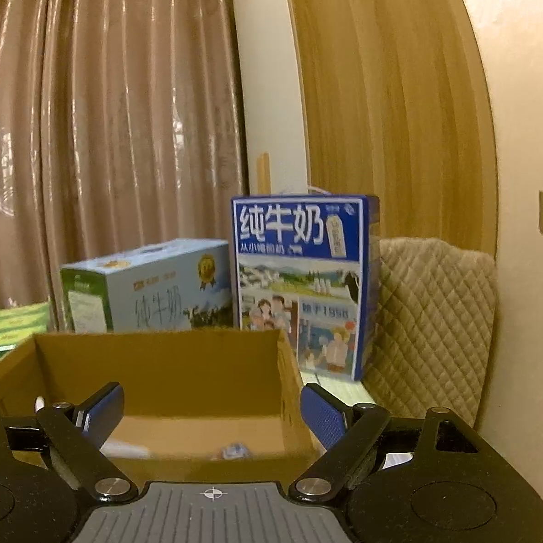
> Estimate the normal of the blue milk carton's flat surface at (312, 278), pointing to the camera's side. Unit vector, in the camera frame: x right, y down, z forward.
[-0.48, 0.20, -0.85]
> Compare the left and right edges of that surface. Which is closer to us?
the right edge
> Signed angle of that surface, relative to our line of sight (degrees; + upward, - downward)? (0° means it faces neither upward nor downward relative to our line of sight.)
-13
